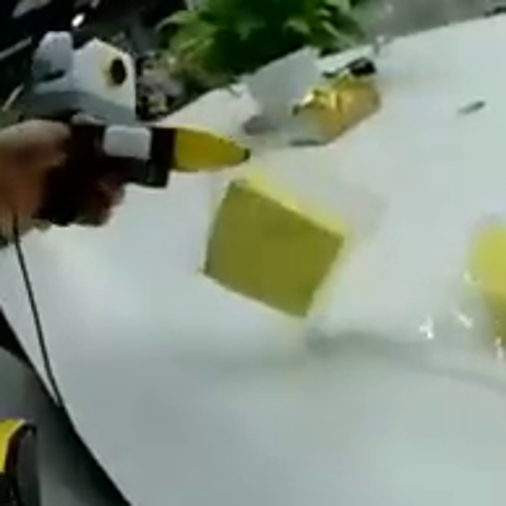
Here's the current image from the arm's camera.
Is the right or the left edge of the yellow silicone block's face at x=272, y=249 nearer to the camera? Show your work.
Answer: Normal (right, down, forward): (-0.31, 0.13, -0.94)
Result: right
